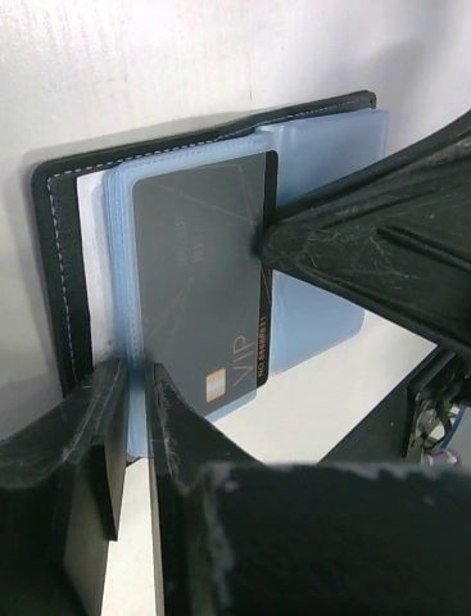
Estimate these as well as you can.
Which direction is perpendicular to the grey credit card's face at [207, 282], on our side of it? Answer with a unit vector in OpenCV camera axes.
[0.73, 0.30, -0.61]
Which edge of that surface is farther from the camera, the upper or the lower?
Lower
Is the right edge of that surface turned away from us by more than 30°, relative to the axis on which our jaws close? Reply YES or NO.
YES
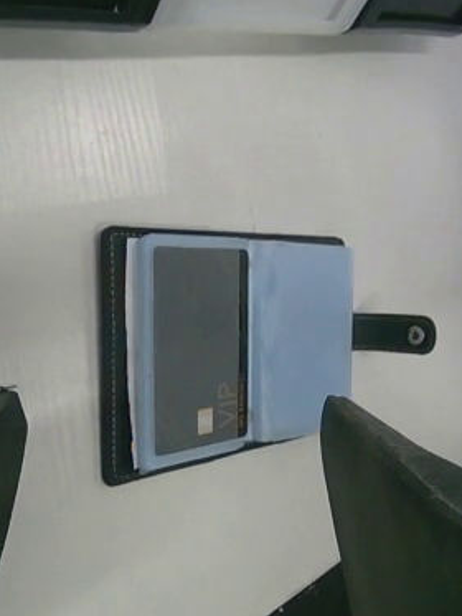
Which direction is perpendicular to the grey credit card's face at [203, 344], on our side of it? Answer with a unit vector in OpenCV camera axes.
[0.67, 0.02, -0.74]
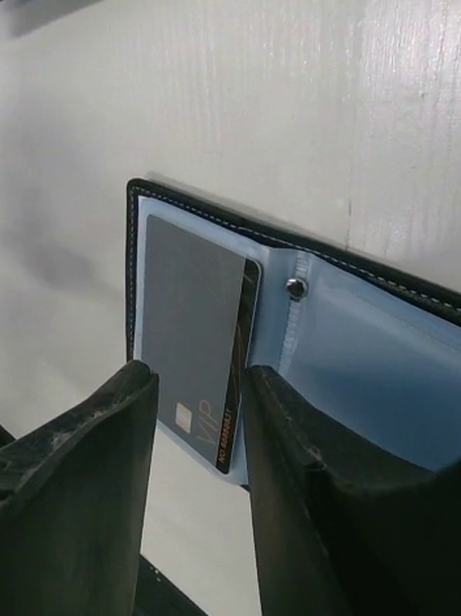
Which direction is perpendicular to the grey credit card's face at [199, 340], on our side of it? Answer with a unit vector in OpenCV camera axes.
[-0.70, 0.22, -0.67]
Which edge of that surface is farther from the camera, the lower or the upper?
Lower
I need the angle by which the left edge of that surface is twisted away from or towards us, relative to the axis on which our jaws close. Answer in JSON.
{"direction": "away", "degrees": 47}
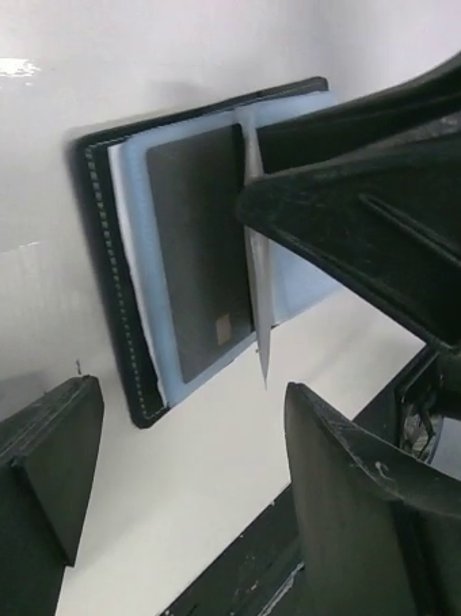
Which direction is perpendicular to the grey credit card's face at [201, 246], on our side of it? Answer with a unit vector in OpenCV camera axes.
[0.78, 0.16, -0.60]
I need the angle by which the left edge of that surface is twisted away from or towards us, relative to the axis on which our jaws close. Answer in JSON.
{"direction": "towards", "degrees": 50}
